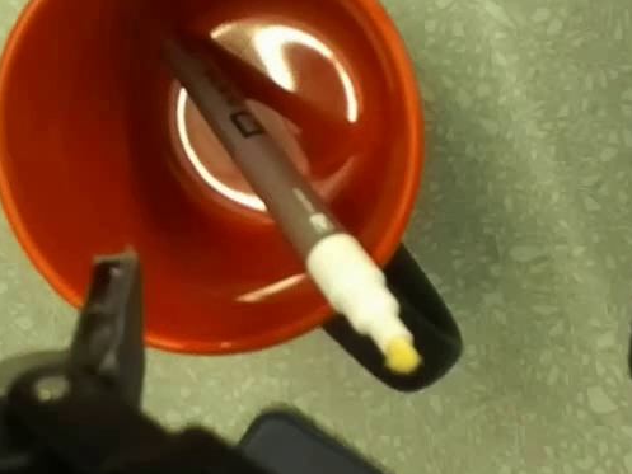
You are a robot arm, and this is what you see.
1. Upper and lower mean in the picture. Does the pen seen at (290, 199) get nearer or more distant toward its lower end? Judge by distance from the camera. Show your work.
Ends: lower (414, 369); upper (170, 36)
Axis, upper to lower (right, down, forward): (0.41, 0.57, -0.71)
Result: Nearer
